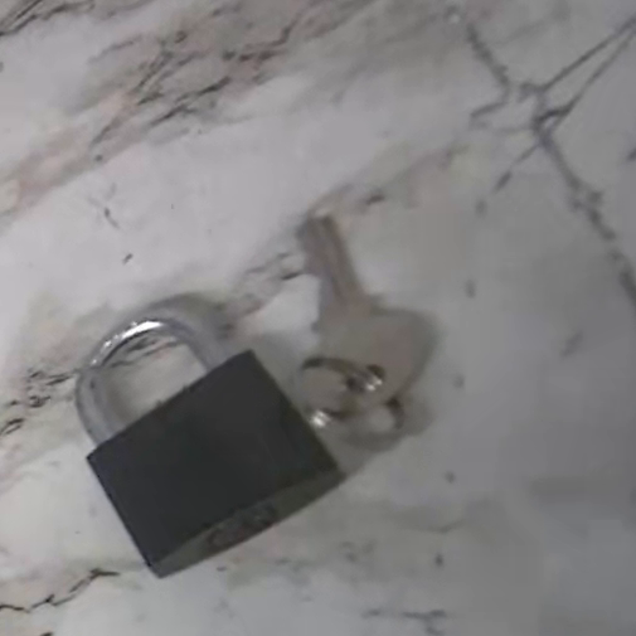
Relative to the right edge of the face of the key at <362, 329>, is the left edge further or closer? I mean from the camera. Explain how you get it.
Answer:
Normal (right, down, forward): (-0.23, -0.44, -0.87)
Result: further
